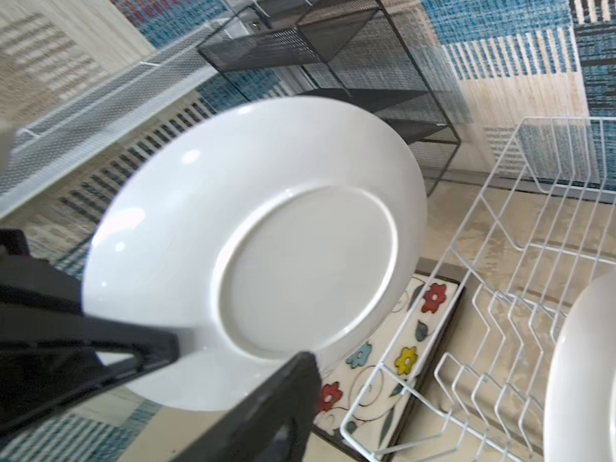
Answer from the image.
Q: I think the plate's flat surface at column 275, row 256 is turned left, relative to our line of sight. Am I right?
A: no
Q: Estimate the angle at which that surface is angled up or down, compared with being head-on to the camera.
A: down by 23 degrees
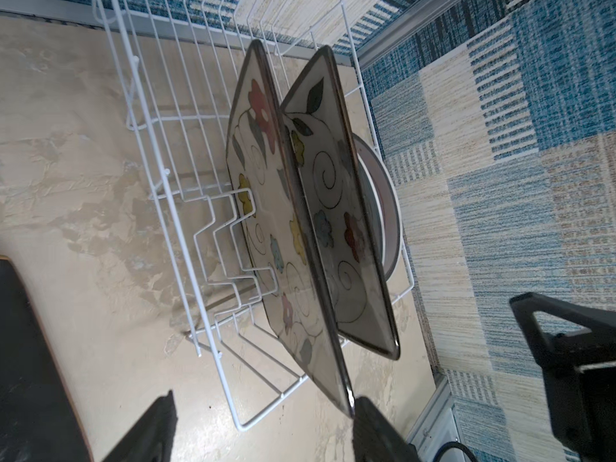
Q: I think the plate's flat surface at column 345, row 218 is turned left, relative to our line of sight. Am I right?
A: yes
